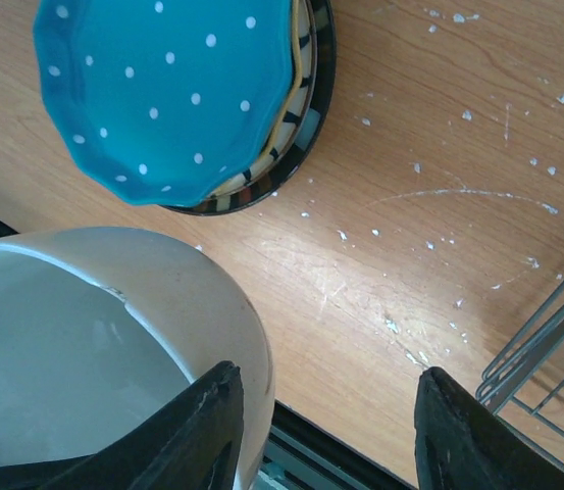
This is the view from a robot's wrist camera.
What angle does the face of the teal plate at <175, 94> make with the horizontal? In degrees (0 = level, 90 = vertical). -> 5 deg
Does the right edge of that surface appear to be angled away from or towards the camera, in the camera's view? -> towards
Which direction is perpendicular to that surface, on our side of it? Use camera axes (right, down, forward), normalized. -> x=-0.43, y=0.17, z=-0.89
